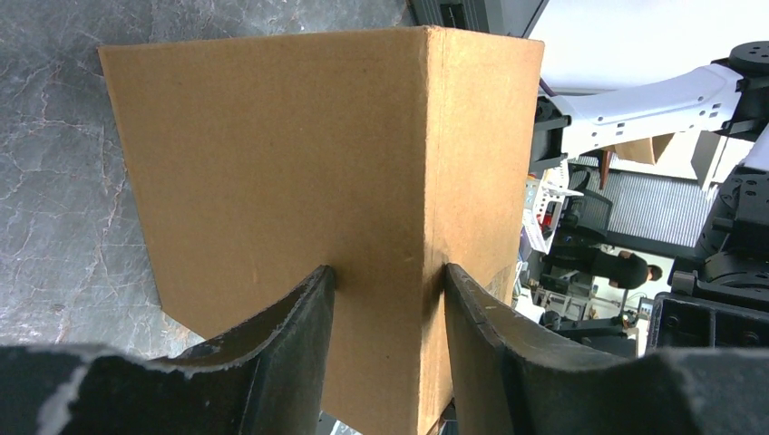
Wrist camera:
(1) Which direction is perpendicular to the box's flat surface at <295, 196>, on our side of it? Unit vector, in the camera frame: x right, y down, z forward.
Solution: [-0.58, 0.30, -0.76]
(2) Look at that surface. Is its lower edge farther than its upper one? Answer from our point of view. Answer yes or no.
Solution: Yes
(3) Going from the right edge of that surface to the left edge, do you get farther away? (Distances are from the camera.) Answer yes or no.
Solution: Yes
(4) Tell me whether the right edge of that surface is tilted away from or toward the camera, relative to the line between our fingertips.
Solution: Toward
